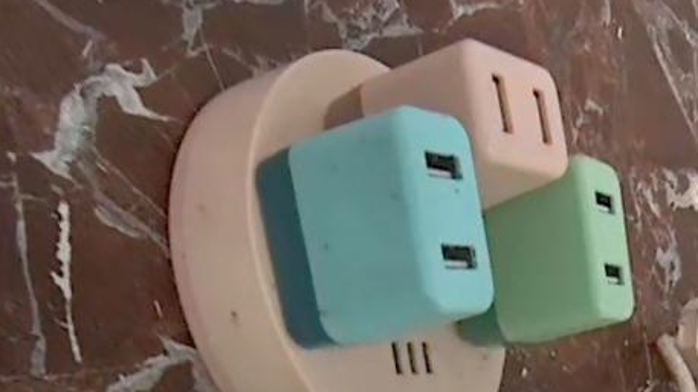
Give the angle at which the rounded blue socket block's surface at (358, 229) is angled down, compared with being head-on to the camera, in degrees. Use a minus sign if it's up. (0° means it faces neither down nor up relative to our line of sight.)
-1

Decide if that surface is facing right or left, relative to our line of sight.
Left.

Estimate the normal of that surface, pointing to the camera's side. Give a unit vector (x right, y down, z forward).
x=-0.65, y=-0.04, z=-0.76

